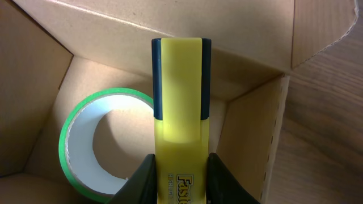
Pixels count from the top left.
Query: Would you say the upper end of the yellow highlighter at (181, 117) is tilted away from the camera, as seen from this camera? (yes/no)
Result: no
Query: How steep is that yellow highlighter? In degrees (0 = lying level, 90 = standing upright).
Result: 18°
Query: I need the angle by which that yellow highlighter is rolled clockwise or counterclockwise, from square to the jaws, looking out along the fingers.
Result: counterclockwise by 1°
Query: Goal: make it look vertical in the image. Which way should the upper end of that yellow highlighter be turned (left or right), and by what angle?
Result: turn it right by 1°
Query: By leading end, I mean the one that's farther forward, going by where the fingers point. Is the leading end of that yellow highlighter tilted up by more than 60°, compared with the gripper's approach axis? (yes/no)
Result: yes
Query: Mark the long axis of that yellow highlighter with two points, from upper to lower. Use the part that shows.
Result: (180, 38) and (182, 203)
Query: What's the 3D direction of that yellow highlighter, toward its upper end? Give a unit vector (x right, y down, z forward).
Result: [-0.01, -0.99, -0.15]
